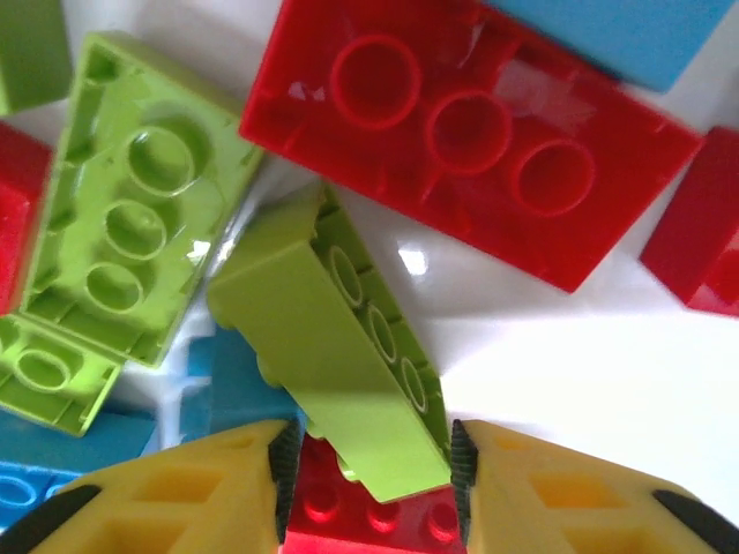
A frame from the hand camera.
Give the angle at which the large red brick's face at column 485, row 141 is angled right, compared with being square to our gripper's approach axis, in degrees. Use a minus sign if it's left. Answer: -2
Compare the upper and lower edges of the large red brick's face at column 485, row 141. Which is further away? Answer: lower
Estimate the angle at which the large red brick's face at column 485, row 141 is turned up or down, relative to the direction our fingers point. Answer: 6 degrees down
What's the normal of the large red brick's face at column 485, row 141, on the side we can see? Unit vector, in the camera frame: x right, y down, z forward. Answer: x=-0.05, y=0.54, z=-0.84
